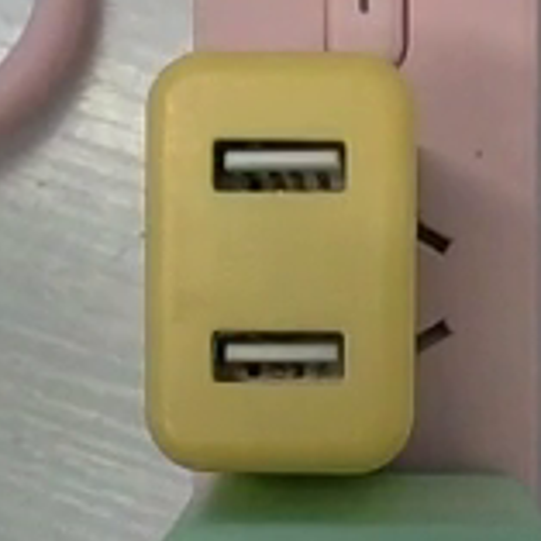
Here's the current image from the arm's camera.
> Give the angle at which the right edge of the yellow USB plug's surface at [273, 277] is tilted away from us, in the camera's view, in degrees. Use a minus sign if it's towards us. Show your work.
Normal (right, down, forward): x=-0.10, y=-0.01, z=-1.00
Result: -5
